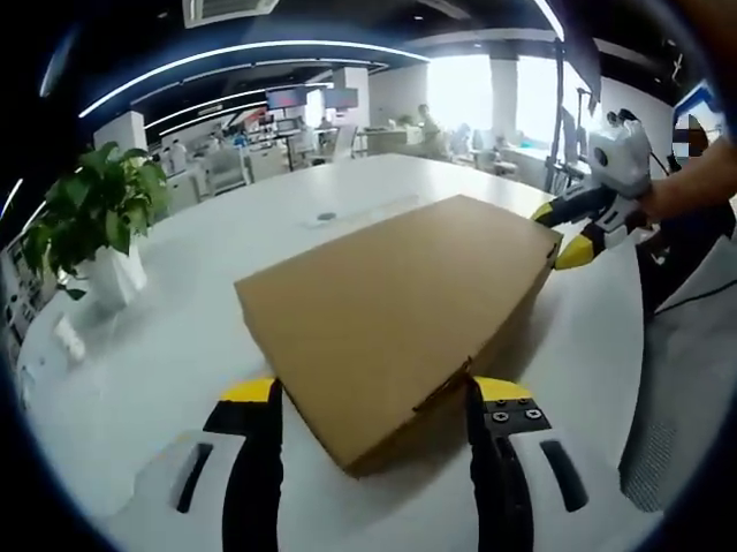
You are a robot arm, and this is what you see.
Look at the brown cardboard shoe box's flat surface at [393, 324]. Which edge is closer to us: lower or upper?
The lower edge
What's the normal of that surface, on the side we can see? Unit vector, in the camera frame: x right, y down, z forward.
[-0.04, -0.79, -0.61]
